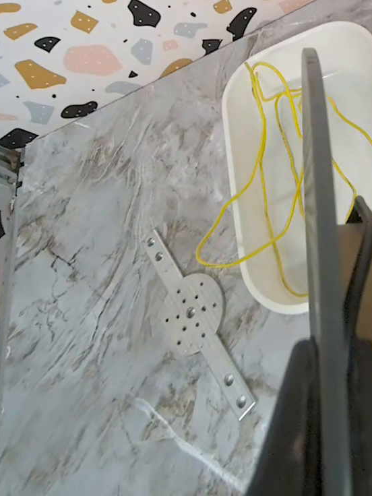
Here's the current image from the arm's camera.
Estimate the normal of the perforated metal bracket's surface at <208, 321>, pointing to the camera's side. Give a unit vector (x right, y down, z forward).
(-0.55, -0.26, -0.79)

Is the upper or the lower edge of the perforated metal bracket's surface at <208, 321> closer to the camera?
the lower edge

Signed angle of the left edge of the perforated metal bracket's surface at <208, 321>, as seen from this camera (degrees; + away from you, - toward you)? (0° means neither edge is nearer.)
32

